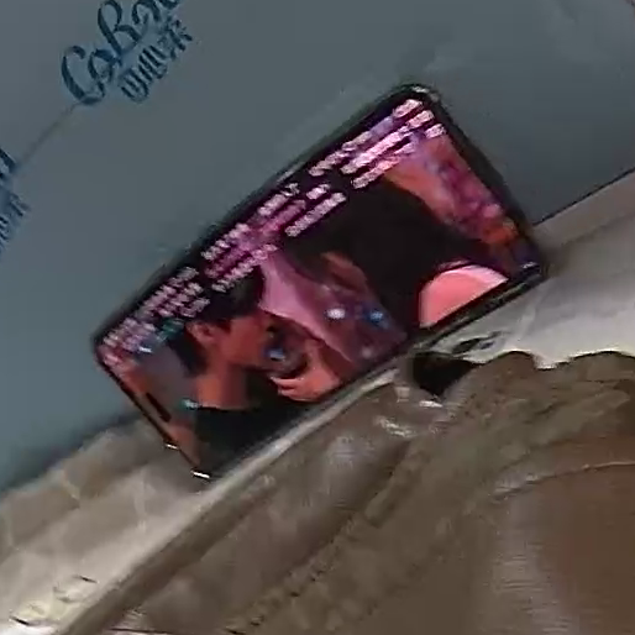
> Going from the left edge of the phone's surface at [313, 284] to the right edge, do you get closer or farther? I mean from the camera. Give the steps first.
Normal (right, down, forward): (-0.34, 0.30, -0.89)
Result: closer
